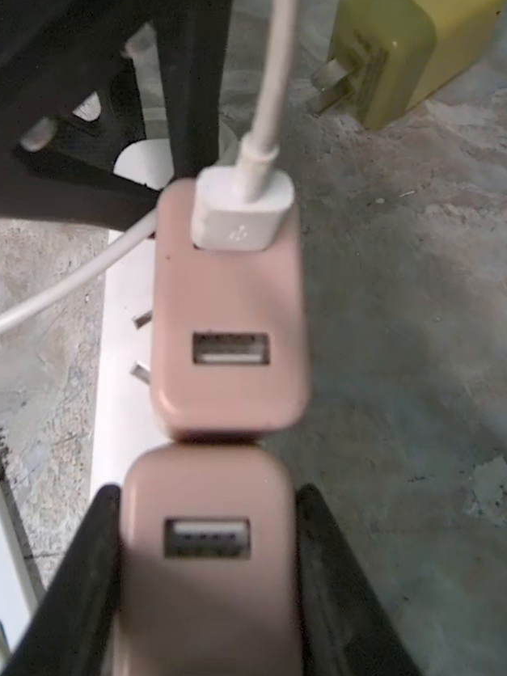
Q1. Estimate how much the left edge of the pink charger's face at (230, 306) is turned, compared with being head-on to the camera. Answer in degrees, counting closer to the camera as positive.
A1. 3

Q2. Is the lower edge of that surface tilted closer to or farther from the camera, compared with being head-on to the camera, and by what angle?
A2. Closer to the camera by 13 degrees

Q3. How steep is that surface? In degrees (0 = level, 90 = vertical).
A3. 4 degrees

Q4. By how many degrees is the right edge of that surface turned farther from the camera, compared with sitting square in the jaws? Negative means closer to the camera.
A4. 0

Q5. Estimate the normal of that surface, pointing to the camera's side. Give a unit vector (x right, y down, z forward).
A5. x=0.10, y=-0.17, z=-0.98

